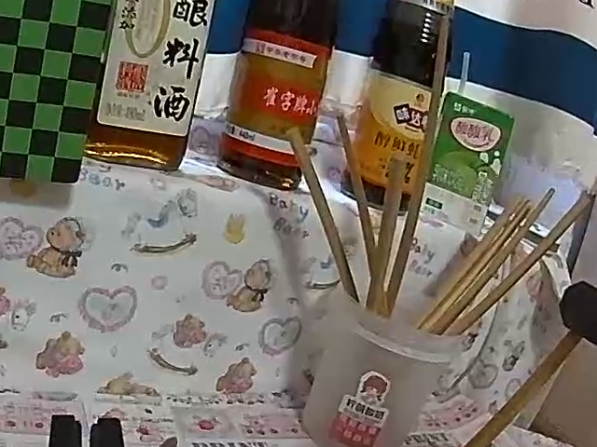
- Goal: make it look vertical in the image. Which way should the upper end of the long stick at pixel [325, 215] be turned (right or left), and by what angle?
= turn it right by 20 degrees
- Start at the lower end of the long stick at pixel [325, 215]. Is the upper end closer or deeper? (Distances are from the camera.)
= closer
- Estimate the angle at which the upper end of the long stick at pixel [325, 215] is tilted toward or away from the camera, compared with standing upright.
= toward by 23 degrees
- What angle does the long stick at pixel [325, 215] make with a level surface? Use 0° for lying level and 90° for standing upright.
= 51 degrees
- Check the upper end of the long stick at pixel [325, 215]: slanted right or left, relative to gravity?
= left
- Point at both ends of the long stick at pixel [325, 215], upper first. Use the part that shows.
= [291, 128] and [355, 303]
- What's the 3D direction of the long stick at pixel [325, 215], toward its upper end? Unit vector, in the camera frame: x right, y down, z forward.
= (-0.33, -0.82, -0.46)
